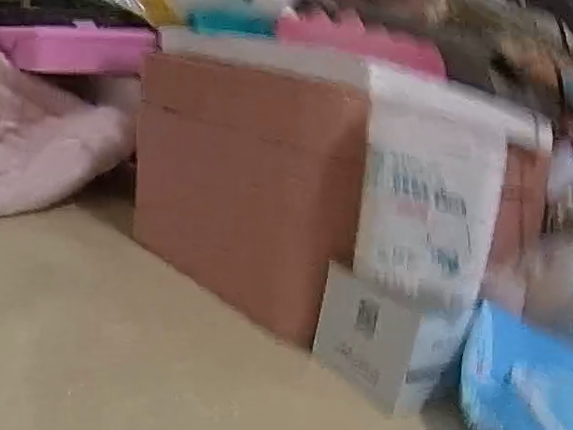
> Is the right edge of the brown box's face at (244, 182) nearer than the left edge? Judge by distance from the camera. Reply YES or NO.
YES
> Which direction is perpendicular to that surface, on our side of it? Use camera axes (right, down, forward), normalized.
[-0.74, -0.01, -0.68]
